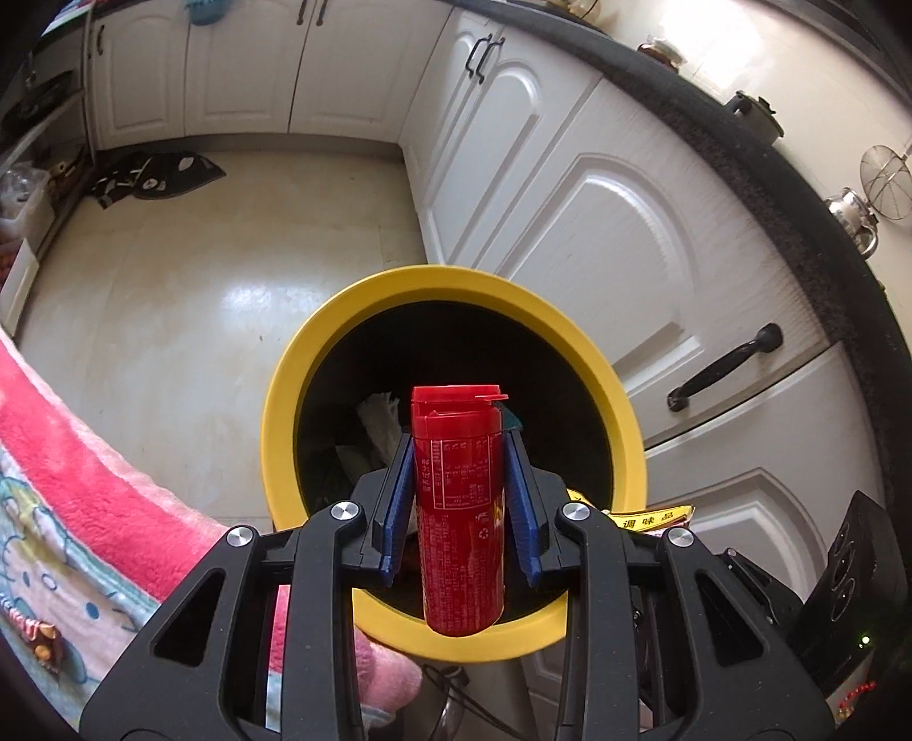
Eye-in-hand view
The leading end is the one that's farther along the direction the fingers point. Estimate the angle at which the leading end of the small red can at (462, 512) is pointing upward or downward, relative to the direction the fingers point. 71 degrees up.
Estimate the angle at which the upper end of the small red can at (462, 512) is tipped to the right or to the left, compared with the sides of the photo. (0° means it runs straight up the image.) 2 degrees left.
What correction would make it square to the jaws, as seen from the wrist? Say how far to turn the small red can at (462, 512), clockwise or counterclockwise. Turn it 2 degrees CW.
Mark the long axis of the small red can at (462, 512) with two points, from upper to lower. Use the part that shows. (458, 385) and (465, 636)
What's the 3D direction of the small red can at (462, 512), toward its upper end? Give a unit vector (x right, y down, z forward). (-0.03, -1.00, 0.05)
